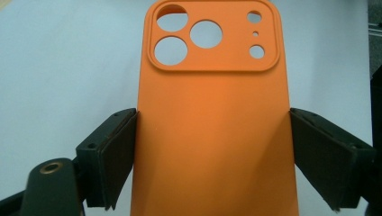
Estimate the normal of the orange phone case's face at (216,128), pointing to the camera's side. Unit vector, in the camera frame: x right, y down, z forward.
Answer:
(-0.03, -0.20, -0.98)
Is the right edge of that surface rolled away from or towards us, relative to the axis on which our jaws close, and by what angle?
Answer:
Towards by 1°
